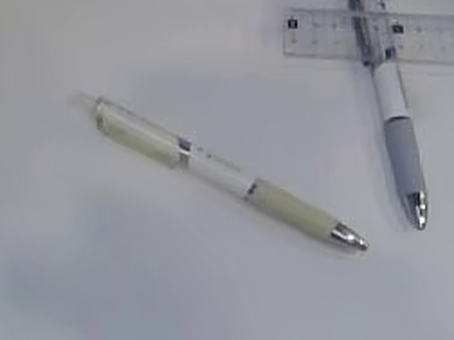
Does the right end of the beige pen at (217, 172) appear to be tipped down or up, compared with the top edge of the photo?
down
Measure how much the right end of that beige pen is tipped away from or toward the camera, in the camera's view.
toward the camera by 3°
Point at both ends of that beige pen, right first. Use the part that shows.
(367, 247) and (82, 104)
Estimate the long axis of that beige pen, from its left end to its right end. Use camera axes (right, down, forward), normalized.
(0.88, 0.47, -0.05)
